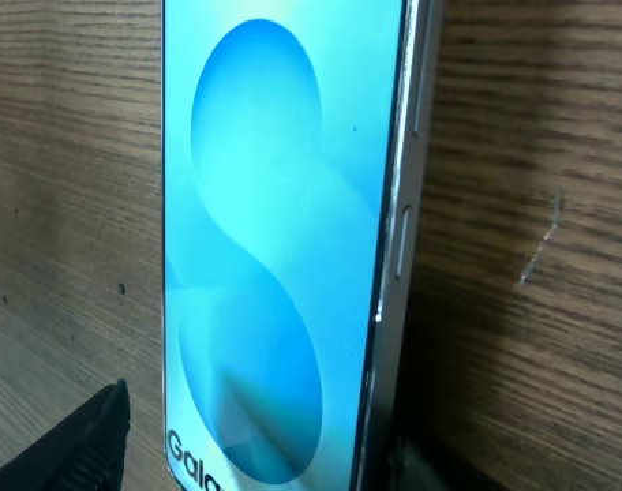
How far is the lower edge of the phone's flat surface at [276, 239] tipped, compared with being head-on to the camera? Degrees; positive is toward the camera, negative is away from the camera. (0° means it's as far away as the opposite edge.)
-11
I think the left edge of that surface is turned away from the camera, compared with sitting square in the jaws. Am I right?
Yep
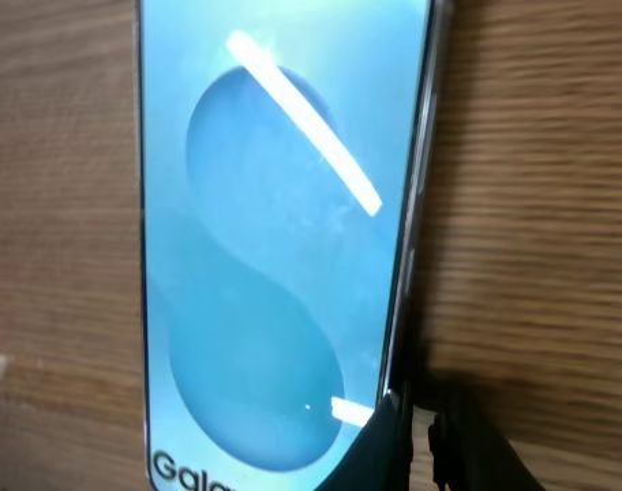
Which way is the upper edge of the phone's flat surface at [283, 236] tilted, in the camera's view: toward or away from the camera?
Toward
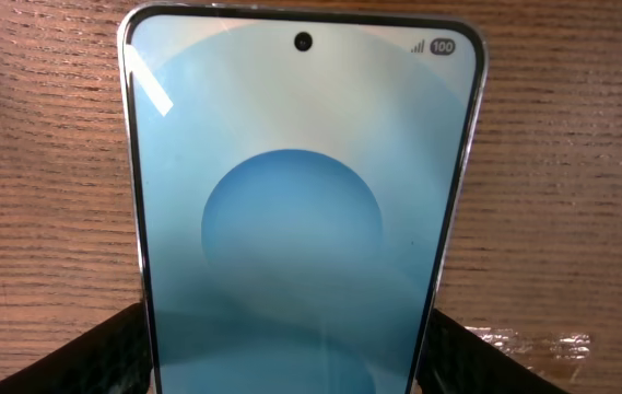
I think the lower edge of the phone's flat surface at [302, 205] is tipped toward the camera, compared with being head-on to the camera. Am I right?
Nope
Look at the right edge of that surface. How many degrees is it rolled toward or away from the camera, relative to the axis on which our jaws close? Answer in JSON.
{"direction": "none", "degrees": 0}
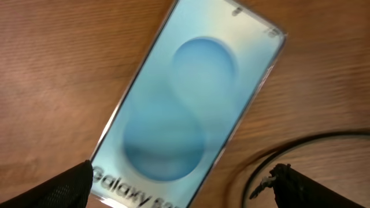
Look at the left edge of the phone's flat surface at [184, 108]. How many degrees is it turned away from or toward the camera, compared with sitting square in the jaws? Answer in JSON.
{"direction": "toward", "degrees": 3}
